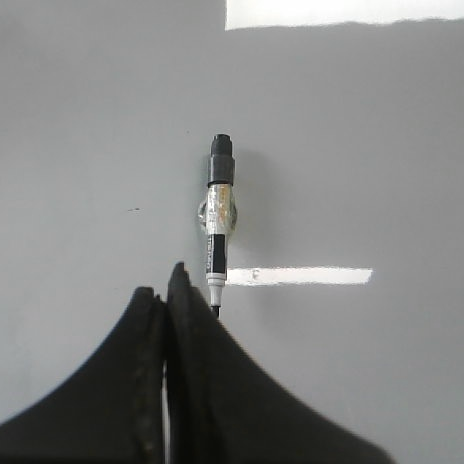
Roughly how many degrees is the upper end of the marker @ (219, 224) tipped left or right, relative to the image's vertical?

3° right

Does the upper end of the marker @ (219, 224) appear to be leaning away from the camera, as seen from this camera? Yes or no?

yes

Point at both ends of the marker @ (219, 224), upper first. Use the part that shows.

(224, 134) and (214, 316)

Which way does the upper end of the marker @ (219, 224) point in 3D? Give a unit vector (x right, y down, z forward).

x=0.05, y=-0.97, z=0.22

